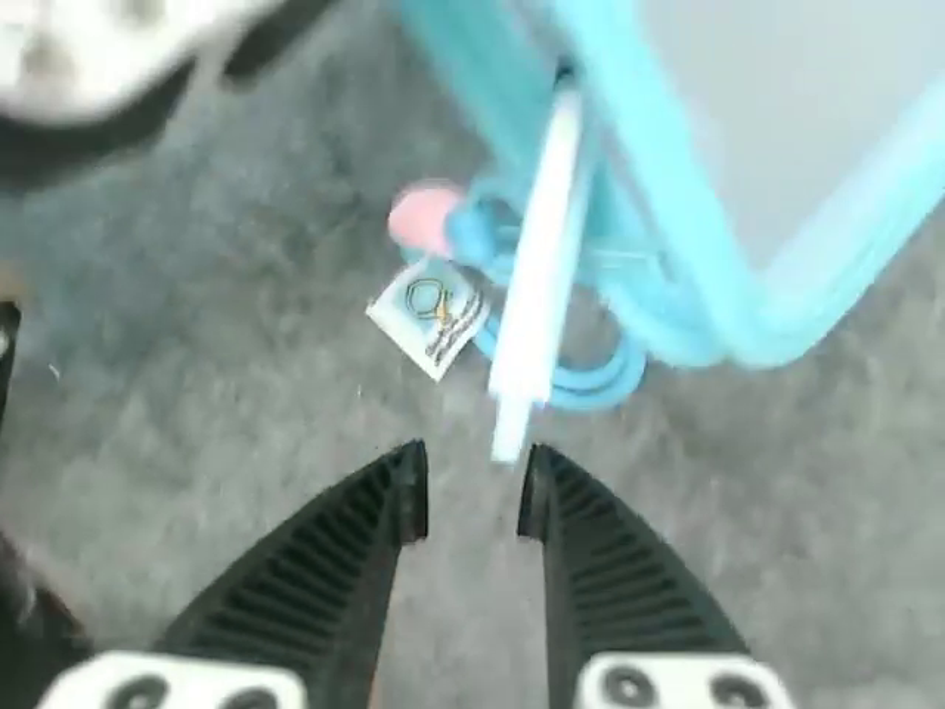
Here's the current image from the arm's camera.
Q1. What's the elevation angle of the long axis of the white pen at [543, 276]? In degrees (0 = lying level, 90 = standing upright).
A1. 5 degrees

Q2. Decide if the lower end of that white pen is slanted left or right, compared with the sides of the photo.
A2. Left

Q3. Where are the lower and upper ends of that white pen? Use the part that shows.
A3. [509, 463] and [579, 72]

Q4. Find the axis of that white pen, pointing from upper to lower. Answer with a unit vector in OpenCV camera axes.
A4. [-0.17, 0.98, 0.09]

